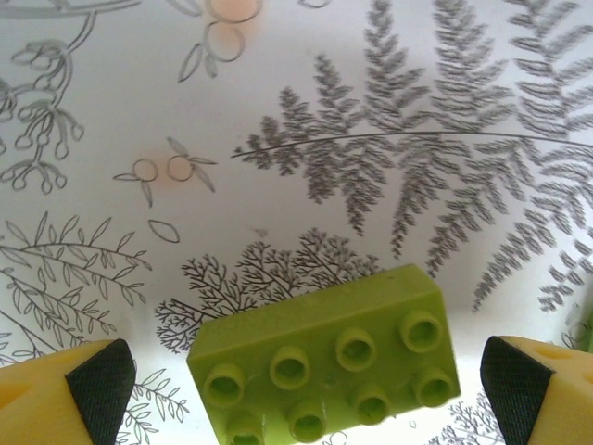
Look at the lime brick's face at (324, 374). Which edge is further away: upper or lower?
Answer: the lower edge
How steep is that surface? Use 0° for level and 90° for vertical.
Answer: 2°
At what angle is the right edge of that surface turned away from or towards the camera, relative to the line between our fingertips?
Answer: 2° away from the camera
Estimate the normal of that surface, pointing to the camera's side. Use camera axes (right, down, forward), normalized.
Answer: x=0.02, y=0.20, z=-0.98
